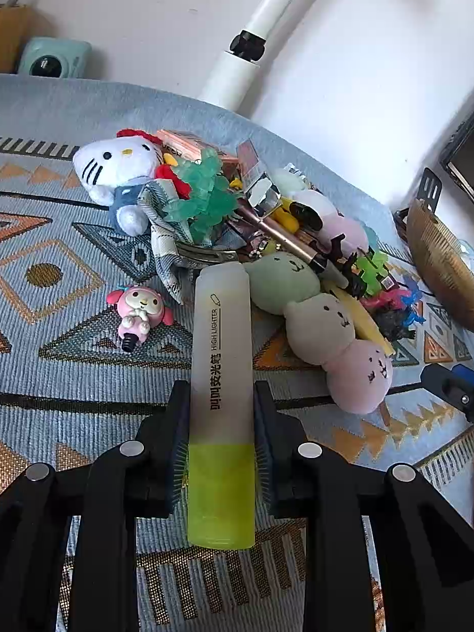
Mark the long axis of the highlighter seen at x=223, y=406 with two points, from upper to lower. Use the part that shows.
x=225, y=260 and x=220, y=549
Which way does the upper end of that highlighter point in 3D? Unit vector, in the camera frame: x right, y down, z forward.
(-0.01, -0.88, 0.47)
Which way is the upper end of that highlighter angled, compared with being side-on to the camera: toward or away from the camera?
Away
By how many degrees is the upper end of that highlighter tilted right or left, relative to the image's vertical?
Right by 1 degree
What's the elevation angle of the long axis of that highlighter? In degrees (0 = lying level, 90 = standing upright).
11 degrees
